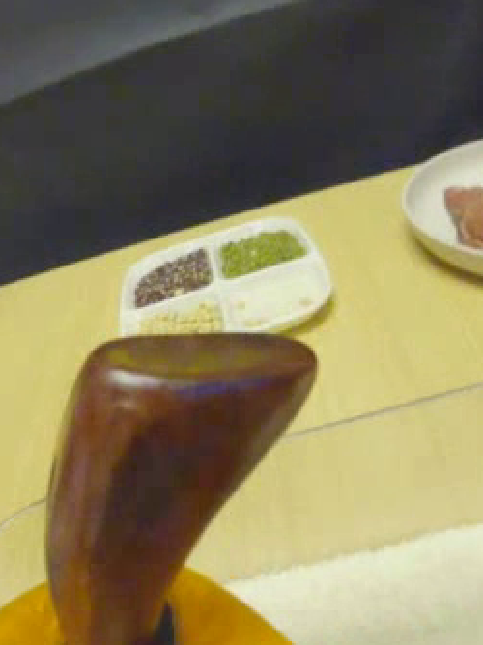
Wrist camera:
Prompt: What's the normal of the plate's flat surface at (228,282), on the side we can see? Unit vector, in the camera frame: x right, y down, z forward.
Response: [-0.28, -0.77, -0.57]

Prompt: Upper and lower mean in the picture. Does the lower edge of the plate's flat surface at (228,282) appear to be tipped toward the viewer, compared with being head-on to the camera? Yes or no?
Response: Yes.

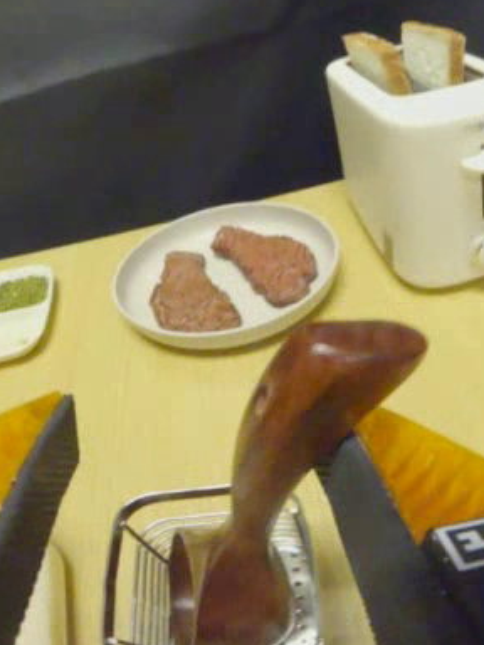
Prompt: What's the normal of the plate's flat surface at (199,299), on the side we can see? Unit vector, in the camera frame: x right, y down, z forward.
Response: [-0.23, -0.68, -0.70]

